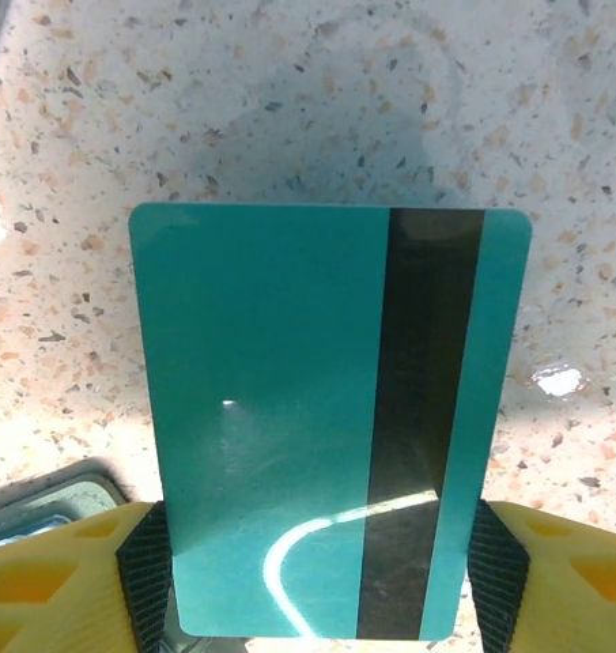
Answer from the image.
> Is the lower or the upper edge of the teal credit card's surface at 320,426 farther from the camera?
the lower edge
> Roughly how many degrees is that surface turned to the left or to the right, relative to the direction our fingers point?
0 deg
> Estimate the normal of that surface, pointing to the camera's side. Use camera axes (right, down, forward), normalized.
[-0.02, 0.42, -0.91]
